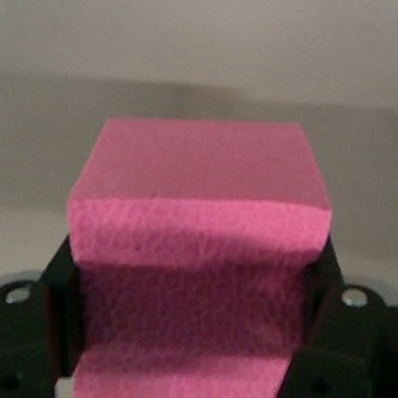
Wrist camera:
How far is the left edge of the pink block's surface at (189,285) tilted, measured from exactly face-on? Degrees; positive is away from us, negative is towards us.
-1
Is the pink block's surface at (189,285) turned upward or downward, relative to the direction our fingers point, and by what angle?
8° down
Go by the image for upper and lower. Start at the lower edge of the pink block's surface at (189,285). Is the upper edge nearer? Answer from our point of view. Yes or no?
Yes
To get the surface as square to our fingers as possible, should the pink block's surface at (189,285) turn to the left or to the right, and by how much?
Turn it 5° left
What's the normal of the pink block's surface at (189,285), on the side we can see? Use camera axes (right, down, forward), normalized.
(0.02, 0.46, -0.89)
